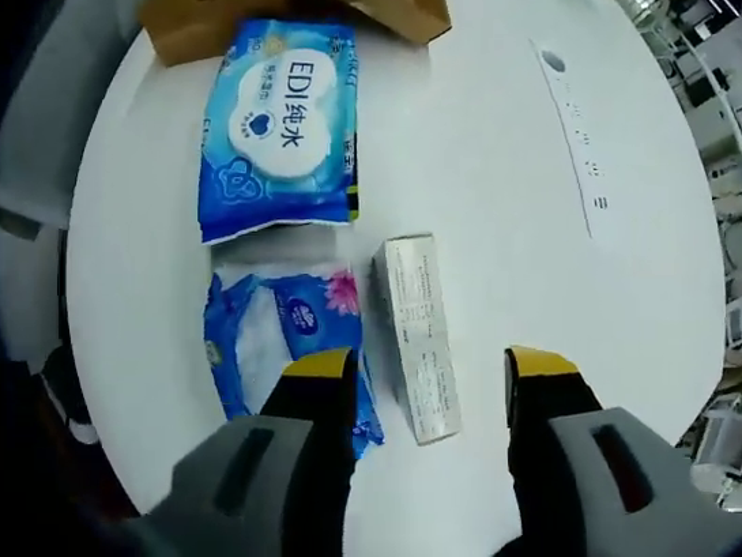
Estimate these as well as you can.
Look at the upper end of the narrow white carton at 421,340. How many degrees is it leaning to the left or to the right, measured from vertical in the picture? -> 10 degrees left
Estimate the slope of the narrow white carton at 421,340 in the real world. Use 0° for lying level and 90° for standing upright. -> 1 degree
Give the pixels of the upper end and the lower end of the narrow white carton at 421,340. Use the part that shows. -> 404,236 and 440,441
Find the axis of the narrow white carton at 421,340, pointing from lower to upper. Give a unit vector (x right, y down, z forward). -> (-0.14, -0.99, 0.04)
